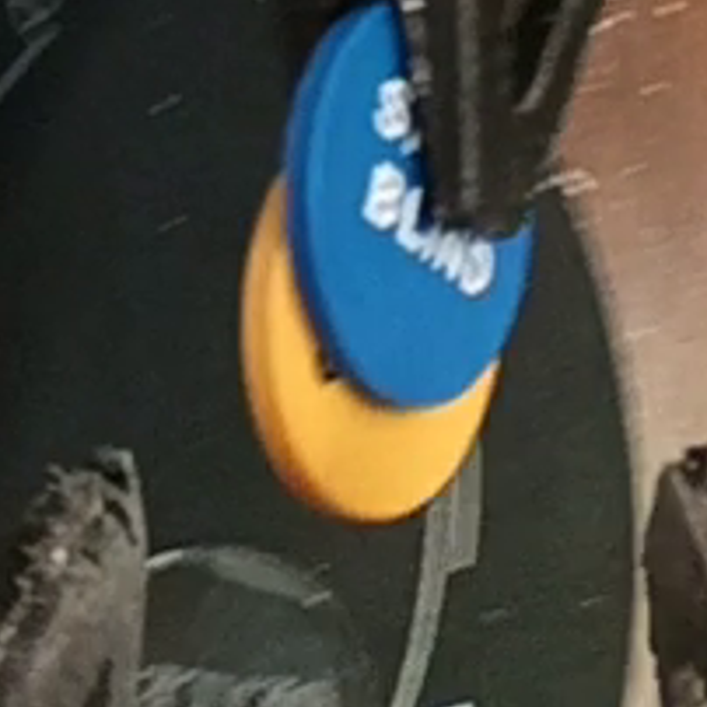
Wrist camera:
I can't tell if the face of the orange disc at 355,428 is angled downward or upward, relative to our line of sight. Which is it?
down
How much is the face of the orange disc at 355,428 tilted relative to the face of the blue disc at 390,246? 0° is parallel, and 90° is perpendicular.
2°
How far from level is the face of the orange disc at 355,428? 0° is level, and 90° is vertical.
43°
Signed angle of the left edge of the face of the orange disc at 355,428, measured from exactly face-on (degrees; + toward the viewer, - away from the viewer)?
51
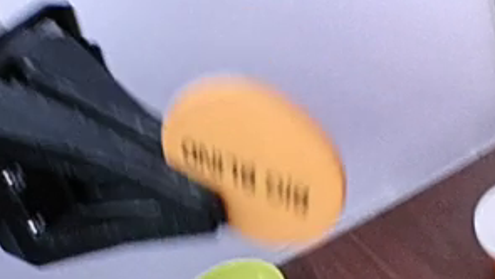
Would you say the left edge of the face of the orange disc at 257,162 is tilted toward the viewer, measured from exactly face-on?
no
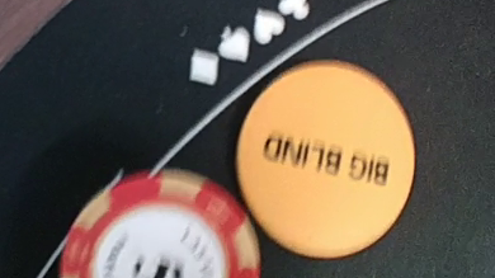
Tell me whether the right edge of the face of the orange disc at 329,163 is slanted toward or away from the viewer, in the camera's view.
away
